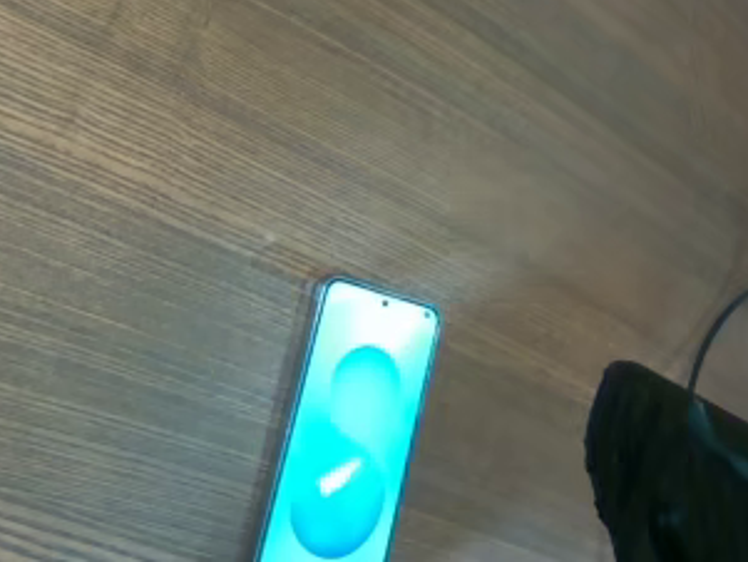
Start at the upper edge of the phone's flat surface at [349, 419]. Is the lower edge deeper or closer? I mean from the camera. Deeper.
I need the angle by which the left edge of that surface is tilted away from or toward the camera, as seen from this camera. 34° toward the camera.
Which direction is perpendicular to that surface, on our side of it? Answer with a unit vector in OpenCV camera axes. (0.57, 0.11, -0.82)
